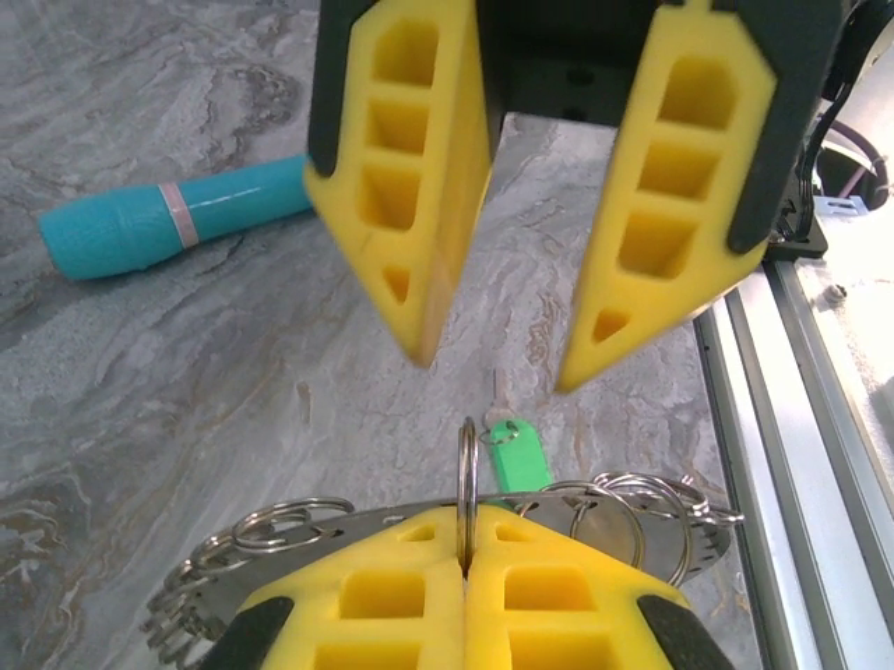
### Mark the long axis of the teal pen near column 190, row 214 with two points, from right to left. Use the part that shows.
column 312, row 180 and column 49, row 254

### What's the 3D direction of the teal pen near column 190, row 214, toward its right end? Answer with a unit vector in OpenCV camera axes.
[0.81, -0.38, 0.44]

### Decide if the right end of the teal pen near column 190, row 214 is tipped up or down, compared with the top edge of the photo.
Up.

